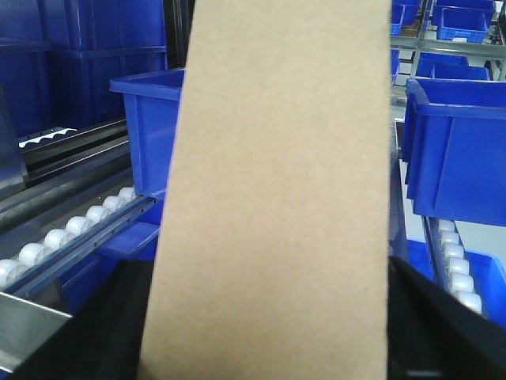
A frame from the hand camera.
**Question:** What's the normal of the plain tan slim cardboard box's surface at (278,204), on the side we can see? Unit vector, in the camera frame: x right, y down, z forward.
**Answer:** (-0.10, -0.13, -0.99)

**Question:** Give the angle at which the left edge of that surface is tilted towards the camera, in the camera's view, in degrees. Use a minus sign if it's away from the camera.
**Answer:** -2

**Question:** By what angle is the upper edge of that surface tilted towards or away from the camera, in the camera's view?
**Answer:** 5° away from the camera

